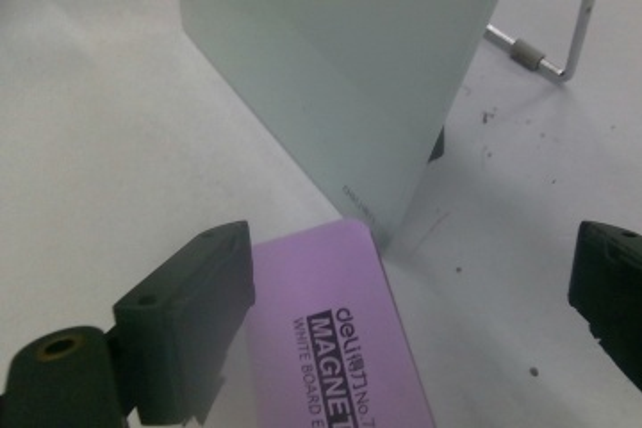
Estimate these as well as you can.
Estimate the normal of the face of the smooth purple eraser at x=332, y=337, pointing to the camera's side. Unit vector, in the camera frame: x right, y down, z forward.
[-0.19, -0.49, -0.85]
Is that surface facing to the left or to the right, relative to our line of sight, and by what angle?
Left by 10°
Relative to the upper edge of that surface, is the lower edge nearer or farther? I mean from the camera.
Nearer
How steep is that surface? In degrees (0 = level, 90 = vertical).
1°
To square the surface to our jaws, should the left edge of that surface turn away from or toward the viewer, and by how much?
Turn it toward the viewer by 4°
